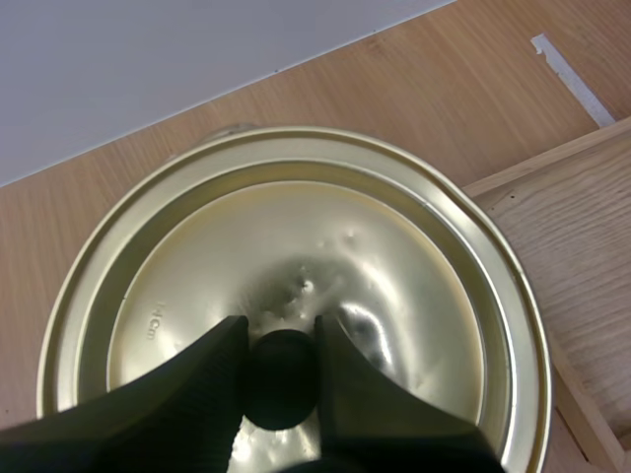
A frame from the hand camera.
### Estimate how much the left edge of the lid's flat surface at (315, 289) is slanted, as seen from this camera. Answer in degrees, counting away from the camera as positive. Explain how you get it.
Normal (right, down, forward): x=-0.07, y=-0.13, z=-0.99
Result: 4

